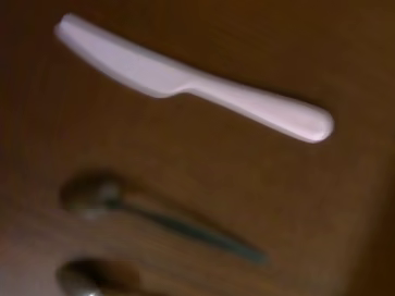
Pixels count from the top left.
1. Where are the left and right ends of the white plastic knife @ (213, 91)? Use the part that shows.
(54, 38) and (331, 130)
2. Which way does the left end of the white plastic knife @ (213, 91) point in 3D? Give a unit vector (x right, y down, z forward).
(-0.92, -0.28, 0.26)
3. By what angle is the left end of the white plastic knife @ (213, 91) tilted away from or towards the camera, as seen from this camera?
17° away.
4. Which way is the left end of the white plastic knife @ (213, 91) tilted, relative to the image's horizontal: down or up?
Up.
